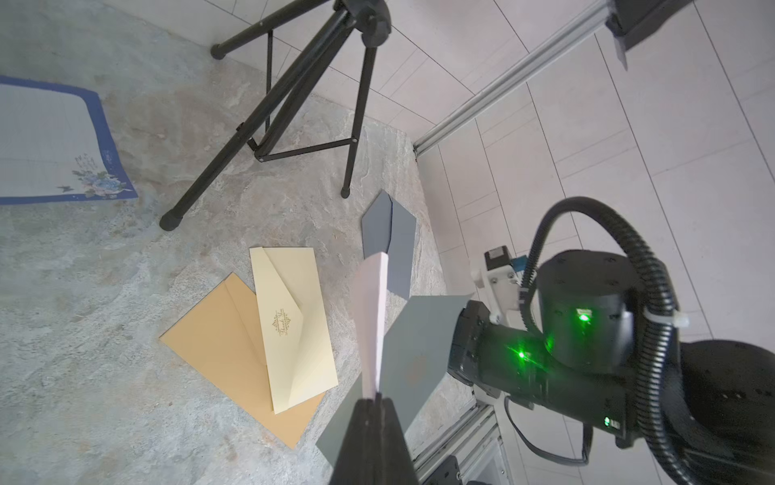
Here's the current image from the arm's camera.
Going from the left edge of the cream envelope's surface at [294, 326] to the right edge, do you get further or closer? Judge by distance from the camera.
further
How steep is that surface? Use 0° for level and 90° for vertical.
0°
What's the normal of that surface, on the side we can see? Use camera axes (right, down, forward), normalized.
x=0.70, y=-0.30, z=-0.65
